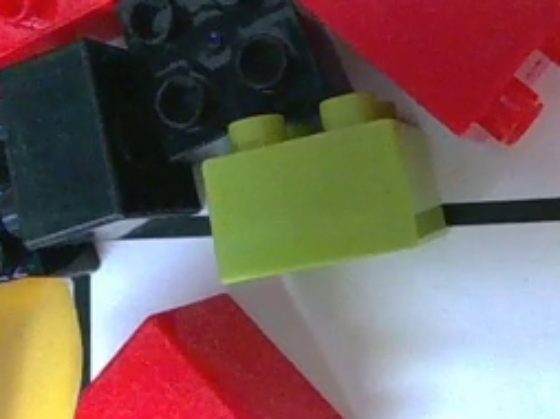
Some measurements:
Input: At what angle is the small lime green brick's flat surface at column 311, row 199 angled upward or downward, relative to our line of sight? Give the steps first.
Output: Normal (right, down, forward): x=-0.31, y=0.04, z=-0.95
Result: down by 2 degrees
